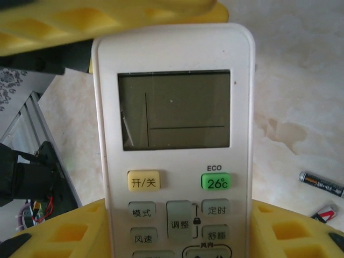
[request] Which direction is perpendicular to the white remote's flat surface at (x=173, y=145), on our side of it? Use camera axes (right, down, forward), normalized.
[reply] (-0.02, 0.13, -0.99)
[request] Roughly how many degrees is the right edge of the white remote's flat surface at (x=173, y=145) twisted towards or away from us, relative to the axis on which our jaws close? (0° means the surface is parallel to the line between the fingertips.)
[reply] towards us by 1 degree
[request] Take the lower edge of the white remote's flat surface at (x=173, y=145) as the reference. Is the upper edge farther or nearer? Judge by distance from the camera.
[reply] nearer
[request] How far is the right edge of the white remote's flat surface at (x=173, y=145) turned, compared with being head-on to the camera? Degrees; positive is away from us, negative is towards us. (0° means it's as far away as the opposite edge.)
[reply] -1
